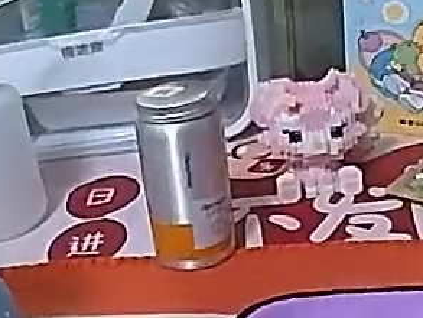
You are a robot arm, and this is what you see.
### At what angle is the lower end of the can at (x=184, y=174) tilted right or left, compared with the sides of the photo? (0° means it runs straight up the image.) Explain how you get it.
Ends: lower (x=198, y=268); upper (x=171, y=80)
Result: right by 8 degrees

